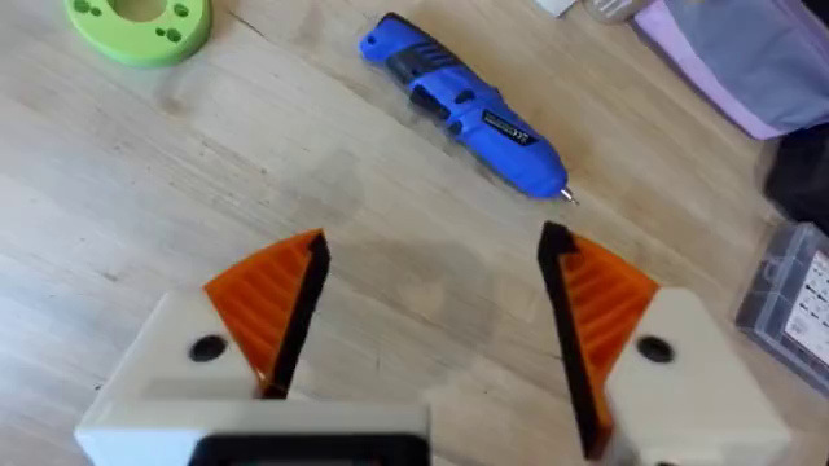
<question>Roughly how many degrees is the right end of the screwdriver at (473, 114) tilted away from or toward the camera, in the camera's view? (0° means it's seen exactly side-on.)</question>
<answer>Away from the camera by 5°.</answer>
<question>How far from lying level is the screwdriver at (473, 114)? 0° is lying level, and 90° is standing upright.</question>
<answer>2°.</answer>
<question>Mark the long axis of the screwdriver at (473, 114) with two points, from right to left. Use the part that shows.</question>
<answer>(570, 201) and (372, 24)</answer>
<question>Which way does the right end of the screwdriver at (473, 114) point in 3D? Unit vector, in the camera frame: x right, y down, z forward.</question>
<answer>[0.76, 0.63, 0.14]</answer>
